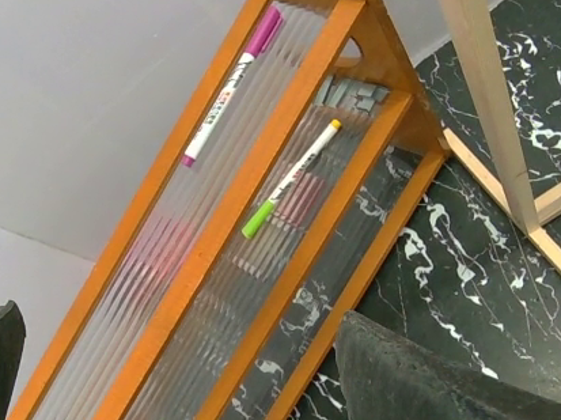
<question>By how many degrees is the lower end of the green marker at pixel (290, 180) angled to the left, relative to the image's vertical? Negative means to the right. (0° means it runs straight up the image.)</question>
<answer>39</answer>
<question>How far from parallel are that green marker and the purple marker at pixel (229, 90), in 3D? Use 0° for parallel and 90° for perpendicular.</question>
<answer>11°</answer>
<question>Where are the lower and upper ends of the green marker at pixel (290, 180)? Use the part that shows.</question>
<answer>(244, 235) and (338, 121)</answer>
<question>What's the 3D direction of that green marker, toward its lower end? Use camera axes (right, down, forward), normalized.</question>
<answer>(-0.63, 0.77, 0.02)</answer>
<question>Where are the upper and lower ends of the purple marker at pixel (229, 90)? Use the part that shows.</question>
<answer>(278, 9) and (183, 164)</answer>
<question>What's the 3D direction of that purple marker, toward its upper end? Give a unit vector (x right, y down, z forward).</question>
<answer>(0.51, -0.85, 0.11)</answer>
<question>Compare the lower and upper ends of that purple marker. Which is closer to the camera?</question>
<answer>Lower</answer>
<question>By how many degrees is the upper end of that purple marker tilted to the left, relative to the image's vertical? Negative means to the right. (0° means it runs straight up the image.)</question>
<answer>-31</answer>
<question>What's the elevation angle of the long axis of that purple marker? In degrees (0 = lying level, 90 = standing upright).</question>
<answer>2°</answer>
